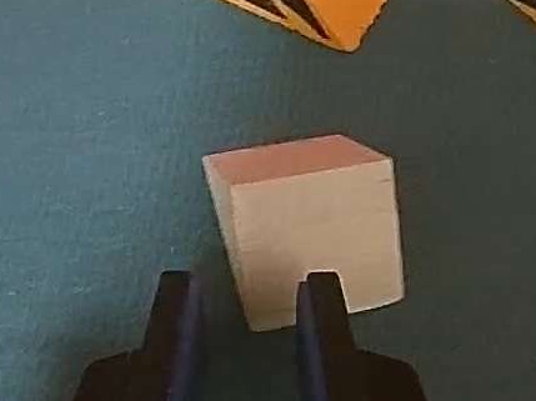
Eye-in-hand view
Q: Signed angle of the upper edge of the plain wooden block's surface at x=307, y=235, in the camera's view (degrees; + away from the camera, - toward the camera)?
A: -21
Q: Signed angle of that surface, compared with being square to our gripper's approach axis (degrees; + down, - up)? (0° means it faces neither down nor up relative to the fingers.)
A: -5
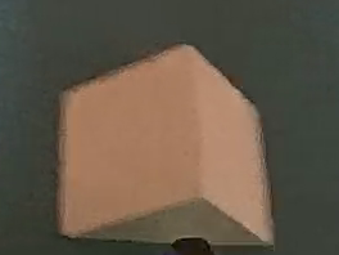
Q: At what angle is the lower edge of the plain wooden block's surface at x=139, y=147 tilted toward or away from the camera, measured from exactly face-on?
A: 25° toward
